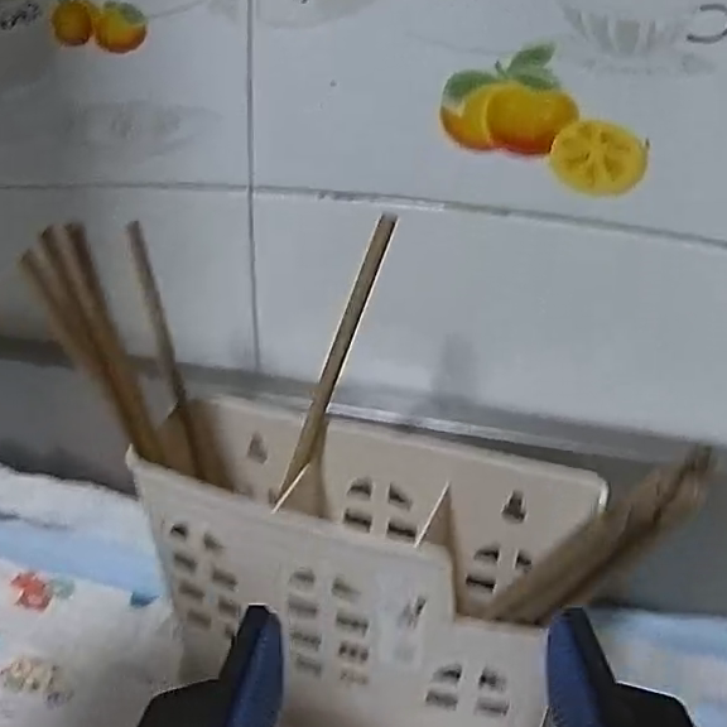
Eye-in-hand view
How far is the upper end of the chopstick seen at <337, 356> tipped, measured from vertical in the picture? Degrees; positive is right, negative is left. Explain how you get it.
Ends: upper <389, 214>; lower <287, 500>
Result: 20

